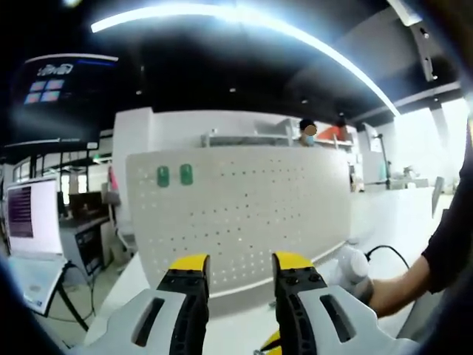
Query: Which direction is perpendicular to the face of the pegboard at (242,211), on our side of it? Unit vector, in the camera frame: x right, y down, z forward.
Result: x=0.31, y=-0.07, z=-0.95
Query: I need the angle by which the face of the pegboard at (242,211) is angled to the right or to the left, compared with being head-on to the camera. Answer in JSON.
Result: {"direction": "right", "degrees": 21}
